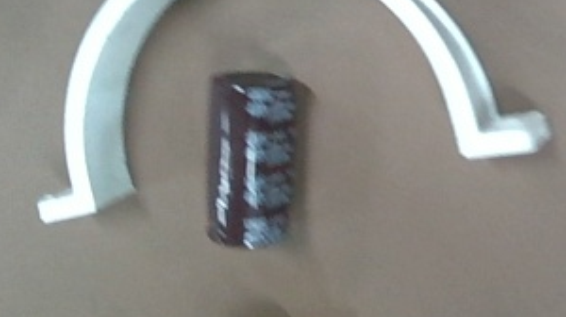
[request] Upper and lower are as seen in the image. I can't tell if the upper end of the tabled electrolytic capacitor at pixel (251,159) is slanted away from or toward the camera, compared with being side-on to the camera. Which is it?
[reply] Toward.
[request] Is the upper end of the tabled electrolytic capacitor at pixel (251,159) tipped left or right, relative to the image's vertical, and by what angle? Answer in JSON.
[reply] {"direction": "right", "degrees": 3}
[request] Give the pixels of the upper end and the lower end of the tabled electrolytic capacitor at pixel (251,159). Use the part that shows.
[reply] (255,72) and (247,248)
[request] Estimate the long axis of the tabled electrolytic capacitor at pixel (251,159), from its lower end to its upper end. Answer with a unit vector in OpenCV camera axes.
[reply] x=0.04, y=-0.95, z=-0.31
